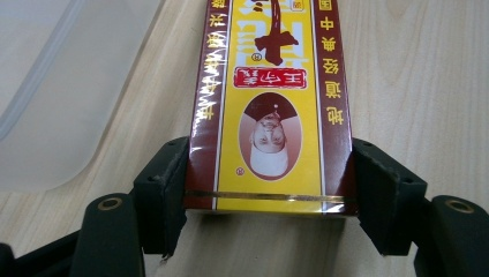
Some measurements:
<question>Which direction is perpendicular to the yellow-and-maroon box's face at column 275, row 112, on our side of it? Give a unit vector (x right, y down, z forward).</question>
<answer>(-0.03, -0.32, -0.95)</answer>
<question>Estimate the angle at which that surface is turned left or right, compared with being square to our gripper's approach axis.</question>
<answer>Left by 2°.</answer>
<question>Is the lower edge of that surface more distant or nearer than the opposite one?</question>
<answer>Nearer.</answer>
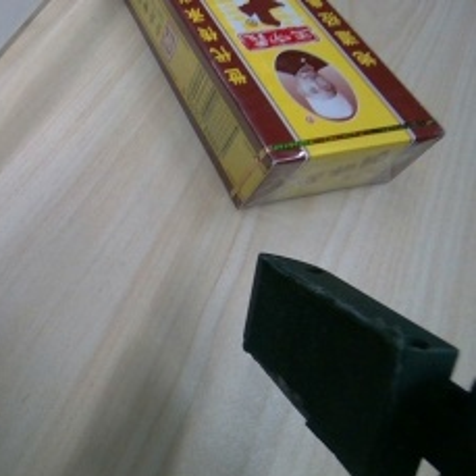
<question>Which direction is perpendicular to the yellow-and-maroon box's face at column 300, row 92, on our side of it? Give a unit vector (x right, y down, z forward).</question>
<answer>(0.38, -0.50, -0.77)</answer>
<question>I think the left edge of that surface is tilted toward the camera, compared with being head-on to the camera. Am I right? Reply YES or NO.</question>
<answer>YES</answer>
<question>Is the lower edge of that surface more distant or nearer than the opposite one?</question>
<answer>Nearer.</answer>
